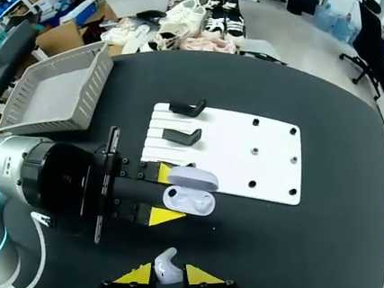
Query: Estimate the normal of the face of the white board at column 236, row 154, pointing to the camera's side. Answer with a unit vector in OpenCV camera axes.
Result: [-0.05, -0.39, -0.92]
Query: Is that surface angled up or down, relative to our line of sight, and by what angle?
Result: 20 degrees up
